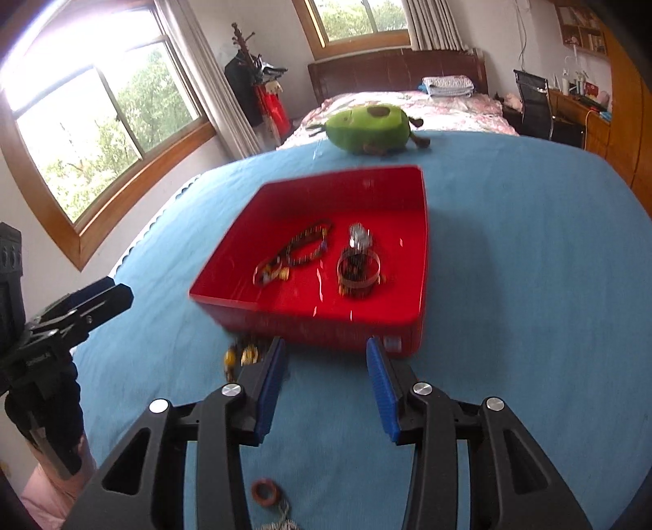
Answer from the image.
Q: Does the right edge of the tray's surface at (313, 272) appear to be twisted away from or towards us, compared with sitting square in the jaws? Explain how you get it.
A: Normal (right, down, forward): (-0.28, -0.65, -0.71)
Line between the fingertips: (1.00, 0.00, 0.00)
Result: towards
